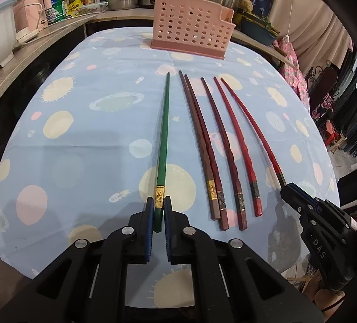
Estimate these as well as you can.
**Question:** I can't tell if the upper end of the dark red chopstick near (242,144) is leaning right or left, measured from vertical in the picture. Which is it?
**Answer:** left

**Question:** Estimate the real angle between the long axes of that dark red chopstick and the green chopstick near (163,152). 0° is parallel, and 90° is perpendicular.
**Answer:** 7°

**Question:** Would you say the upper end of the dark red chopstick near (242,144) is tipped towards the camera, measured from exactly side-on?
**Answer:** no

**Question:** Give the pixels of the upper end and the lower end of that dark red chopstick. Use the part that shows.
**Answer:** (214,77) and (259,216)

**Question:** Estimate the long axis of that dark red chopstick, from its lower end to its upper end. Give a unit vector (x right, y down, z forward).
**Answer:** [-0.09, -0.90, 0.43]

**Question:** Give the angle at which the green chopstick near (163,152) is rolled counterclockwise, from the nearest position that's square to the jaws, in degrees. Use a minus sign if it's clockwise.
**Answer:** -6

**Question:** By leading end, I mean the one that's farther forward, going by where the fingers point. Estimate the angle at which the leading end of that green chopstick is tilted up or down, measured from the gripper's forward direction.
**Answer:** 46° up

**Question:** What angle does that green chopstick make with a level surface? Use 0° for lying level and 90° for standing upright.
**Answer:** 2°

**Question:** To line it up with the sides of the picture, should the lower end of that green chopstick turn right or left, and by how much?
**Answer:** turn it 4° right

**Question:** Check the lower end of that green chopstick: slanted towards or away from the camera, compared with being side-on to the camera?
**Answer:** towards the camera

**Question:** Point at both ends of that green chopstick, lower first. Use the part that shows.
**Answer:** (156,232) and (168,72)

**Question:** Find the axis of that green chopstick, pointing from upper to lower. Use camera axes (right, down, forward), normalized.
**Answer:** [-0.01, 0.88, -0.48]

